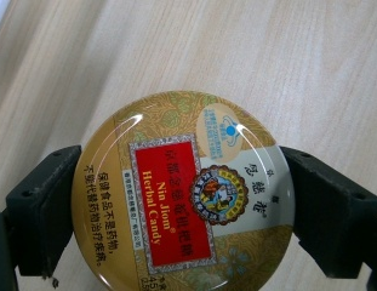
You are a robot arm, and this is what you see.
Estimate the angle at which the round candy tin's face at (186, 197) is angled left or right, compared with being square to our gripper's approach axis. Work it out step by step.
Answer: Normal (right, down, forward): x=0.13, y=-0.07, z=-0.99
Fingers: x=-0.12, y=-0.30, z=0.95
Result: 0 deg
